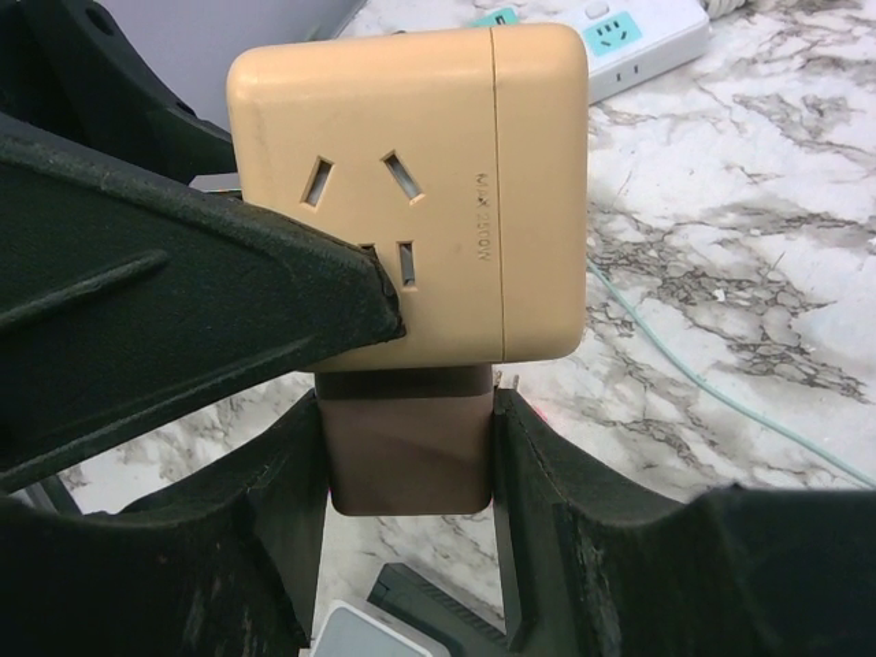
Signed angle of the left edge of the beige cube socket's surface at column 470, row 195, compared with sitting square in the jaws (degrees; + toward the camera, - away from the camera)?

0

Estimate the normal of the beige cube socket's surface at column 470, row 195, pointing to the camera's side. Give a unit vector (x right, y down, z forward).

(-0.02, 0.28, -0.96)

